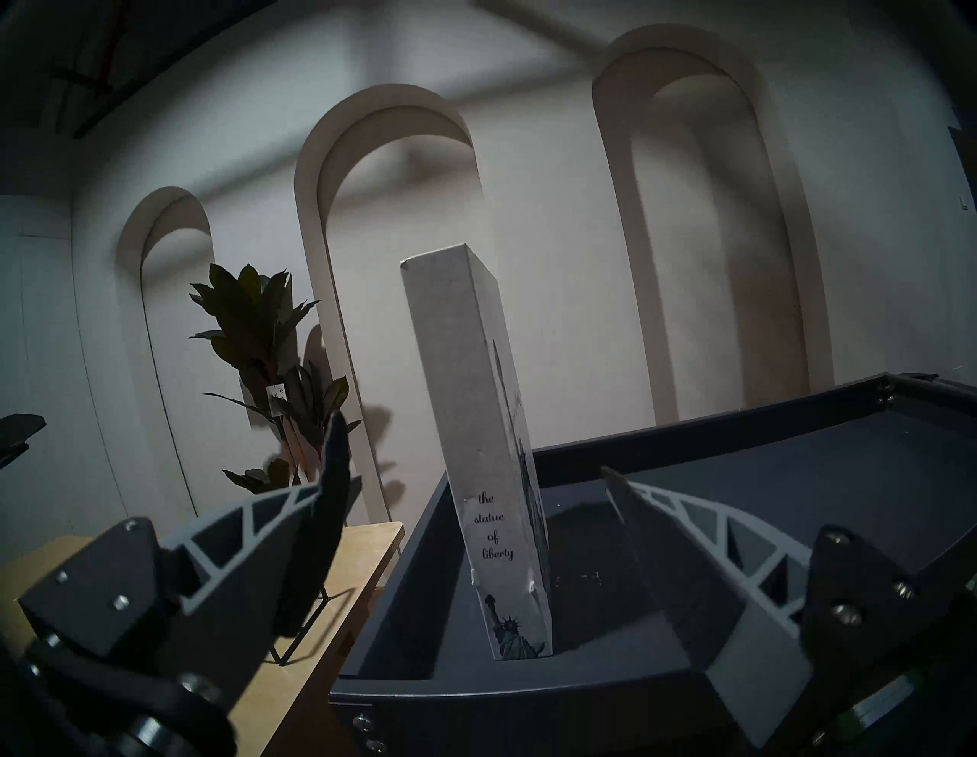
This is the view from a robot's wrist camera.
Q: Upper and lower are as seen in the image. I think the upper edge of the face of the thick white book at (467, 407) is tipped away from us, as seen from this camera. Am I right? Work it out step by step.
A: Normal (right, down, forward): (-0.05, 0.16, -0.99)
Result: no
